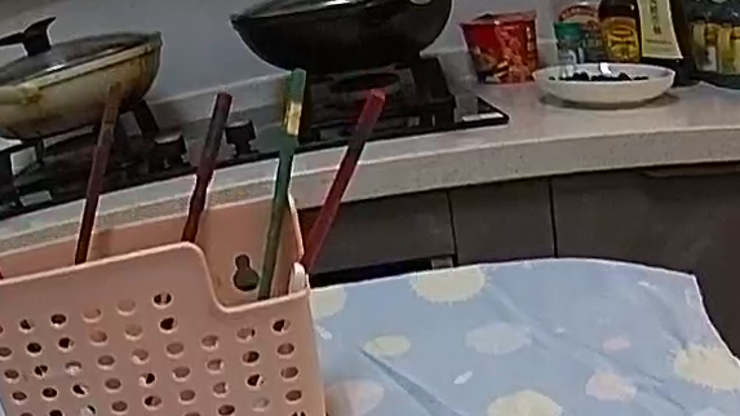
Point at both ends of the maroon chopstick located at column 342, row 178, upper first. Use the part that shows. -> column 380, row 88 and column 303, row 269
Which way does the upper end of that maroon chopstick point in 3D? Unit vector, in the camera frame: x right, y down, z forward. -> x=0.38, y=-0.82, z=-0.42
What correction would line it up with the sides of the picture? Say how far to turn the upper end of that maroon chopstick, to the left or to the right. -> Turn it 23° left.
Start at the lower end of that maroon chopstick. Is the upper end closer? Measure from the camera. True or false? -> True.
